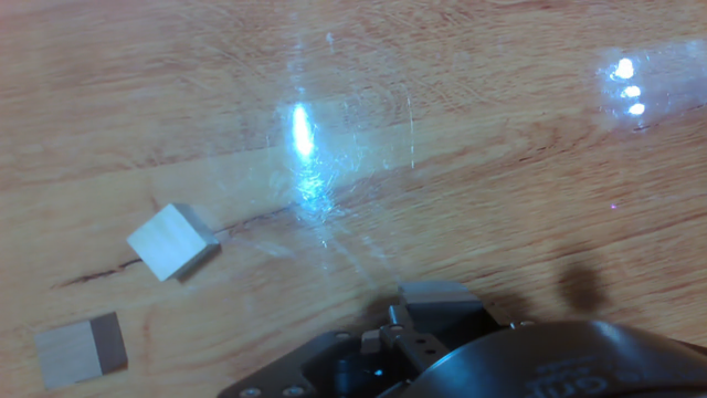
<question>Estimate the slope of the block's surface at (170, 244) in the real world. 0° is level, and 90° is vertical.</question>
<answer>1°</answer>
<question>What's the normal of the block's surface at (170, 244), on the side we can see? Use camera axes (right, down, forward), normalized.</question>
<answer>x=0.03, y=-0.04, z=-1.00</answer>
